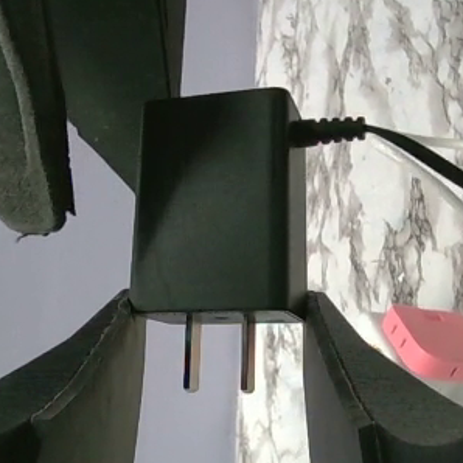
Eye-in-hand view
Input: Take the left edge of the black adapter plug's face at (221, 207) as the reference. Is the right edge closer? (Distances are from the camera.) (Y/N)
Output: Y
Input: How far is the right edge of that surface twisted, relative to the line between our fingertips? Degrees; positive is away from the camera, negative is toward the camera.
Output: -16
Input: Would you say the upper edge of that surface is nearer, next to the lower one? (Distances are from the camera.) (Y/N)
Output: N
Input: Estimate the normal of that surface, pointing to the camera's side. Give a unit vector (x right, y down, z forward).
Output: [-0.30, -0.23, -0.92]
